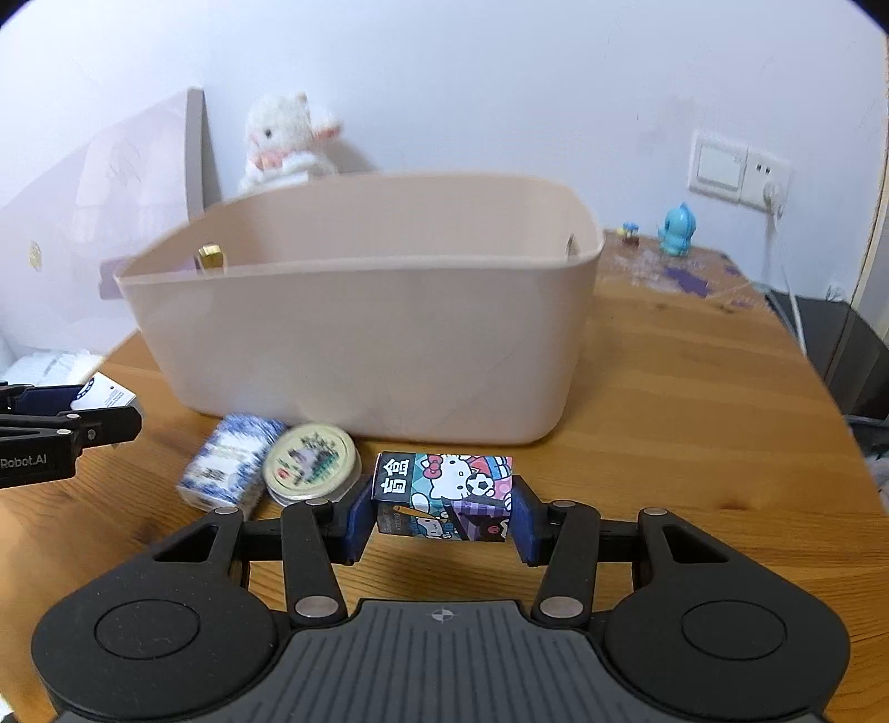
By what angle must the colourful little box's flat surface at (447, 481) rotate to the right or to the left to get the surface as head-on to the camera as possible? Turn it to the right by 1 degree
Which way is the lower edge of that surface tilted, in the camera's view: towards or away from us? Towards us
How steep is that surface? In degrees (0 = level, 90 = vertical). 3 degrees
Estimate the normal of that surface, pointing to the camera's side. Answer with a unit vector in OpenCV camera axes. x=-0.02, y=-0.84, z=-0.55
